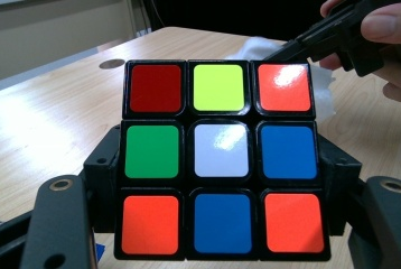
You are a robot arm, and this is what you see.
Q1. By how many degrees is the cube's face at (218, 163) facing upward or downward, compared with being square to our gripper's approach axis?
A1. 28 degrees up.

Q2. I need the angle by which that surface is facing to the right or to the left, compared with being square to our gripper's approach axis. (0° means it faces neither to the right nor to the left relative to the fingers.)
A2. 4 degrees left.

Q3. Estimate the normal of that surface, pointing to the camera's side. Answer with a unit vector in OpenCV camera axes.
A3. [0.00, -0.16, -0.99]

